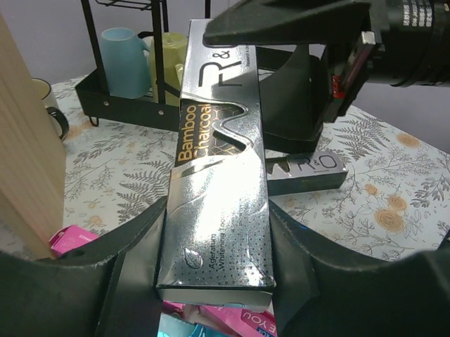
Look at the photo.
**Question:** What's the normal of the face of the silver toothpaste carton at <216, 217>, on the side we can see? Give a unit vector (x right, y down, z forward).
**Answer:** (-0.03, -0.58, -0.81)

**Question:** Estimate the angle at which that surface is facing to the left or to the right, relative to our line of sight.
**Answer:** 4° left

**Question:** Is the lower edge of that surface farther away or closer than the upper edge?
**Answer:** Closer

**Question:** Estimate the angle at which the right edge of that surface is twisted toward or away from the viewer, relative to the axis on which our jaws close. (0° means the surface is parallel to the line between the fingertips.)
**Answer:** 3° toward

